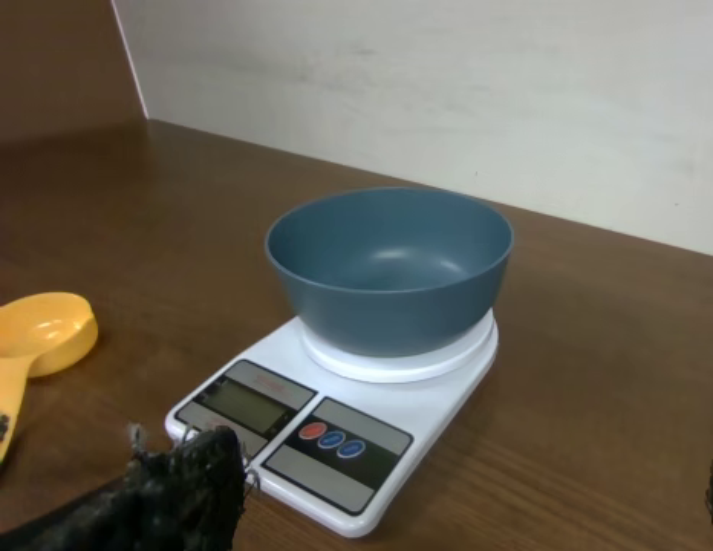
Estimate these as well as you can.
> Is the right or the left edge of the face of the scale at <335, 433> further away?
The left edge
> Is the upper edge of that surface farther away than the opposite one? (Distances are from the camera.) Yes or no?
Yes
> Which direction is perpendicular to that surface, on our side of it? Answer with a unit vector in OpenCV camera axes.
[-0.12, -0.82, -0.56]
